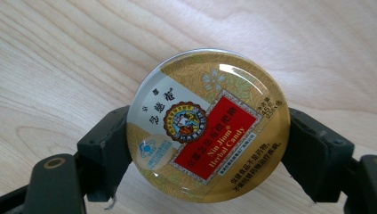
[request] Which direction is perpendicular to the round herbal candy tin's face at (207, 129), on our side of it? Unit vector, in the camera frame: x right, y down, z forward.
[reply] x=0.01, y=0.29, z=-0.96
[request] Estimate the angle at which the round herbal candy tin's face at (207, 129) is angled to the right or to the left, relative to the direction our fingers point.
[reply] 0°
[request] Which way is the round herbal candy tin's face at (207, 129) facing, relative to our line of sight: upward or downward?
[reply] Down
